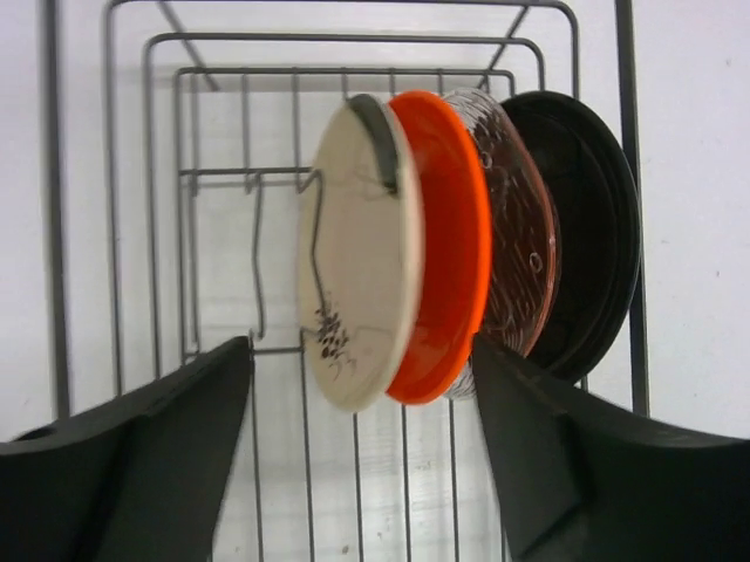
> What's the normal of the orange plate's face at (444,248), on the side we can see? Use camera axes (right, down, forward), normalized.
[-0.87, -0.01, -0.49]
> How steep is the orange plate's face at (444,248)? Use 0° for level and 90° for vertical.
65°
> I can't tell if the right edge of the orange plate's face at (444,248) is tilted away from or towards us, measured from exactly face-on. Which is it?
towards
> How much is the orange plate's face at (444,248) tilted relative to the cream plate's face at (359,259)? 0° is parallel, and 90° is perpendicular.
2°
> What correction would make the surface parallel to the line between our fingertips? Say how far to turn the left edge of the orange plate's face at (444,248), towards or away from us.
turn it 60° towards us
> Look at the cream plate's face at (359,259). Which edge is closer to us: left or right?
right
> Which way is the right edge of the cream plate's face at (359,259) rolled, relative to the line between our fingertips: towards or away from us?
towards
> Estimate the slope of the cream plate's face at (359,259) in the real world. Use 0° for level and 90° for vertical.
63°
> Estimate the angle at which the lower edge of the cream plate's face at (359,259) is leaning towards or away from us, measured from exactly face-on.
3° towards
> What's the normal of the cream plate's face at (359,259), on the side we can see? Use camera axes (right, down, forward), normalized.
[-0.85, -0.01, -0.52]
